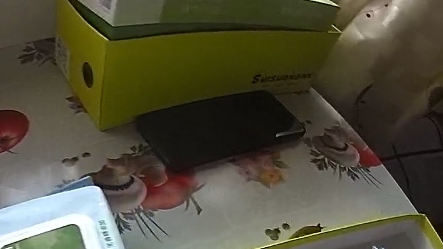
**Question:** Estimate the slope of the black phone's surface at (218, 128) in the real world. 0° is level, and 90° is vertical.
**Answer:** 1 deg.

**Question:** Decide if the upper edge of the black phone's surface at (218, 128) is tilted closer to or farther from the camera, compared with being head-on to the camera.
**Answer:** Farther.

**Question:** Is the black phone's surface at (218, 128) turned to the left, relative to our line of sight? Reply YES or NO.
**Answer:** NO

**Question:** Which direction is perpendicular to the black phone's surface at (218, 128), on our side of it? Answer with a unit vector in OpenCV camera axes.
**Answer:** (0.25, -0.73, -0.63)

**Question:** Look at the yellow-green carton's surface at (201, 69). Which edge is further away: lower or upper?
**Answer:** Lower.

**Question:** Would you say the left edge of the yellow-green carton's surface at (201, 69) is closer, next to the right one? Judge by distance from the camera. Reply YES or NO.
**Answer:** YES

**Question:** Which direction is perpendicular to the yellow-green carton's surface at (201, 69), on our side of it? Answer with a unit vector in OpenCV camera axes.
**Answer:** (0.52, 0.65, -0.55)

